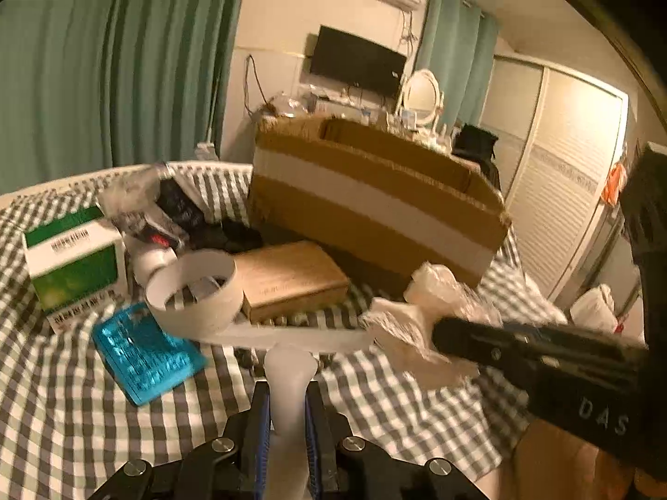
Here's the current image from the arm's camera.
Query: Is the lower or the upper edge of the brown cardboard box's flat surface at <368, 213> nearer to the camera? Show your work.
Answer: Normal (right, down, forward): [-0.26, 0.46, -0.85]
Result: The upper edge.
